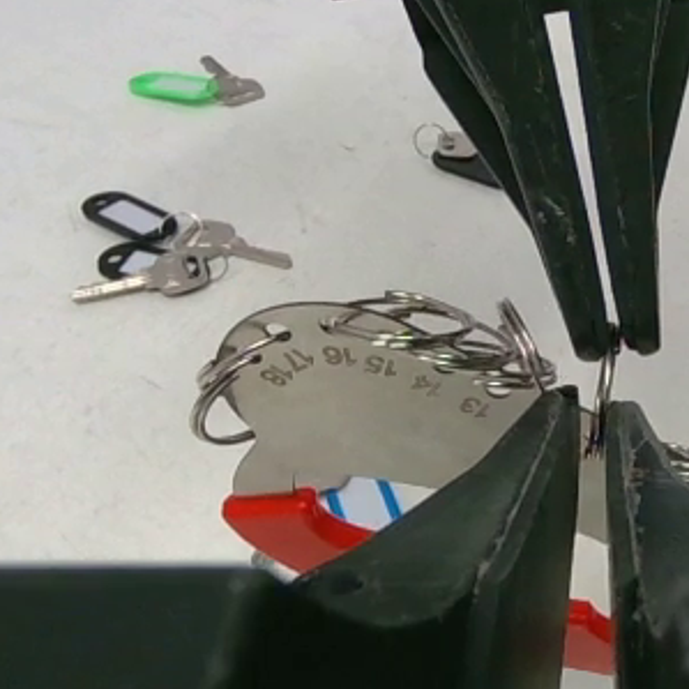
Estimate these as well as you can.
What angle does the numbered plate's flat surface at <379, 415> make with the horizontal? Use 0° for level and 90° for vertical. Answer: 86 deg
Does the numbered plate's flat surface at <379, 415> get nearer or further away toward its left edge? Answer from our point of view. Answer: Further away
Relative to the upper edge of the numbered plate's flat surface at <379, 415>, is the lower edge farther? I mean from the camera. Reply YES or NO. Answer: YES
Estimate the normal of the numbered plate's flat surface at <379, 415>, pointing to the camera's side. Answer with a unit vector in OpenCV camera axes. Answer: [-0.29, 0.68, -0.68]
